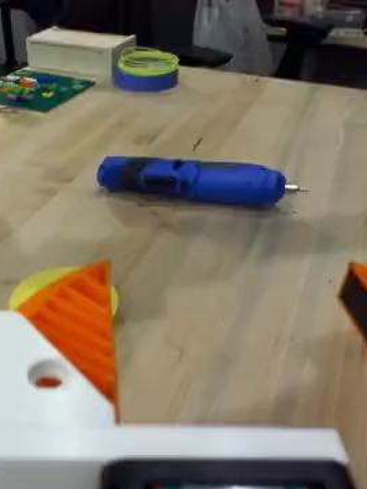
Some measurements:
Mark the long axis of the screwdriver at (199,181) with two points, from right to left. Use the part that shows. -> (307,192) and (98,170)
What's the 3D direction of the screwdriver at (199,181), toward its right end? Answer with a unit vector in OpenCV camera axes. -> x=0.99, y=0.14, z=-0.11
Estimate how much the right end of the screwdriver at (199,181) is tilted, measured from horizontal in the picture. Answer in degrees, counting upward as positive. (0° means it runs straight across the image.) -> -6
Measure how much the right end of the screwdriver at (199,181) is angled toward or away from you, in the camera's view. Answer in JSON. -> {"direction": "toward", "degrees": 6}
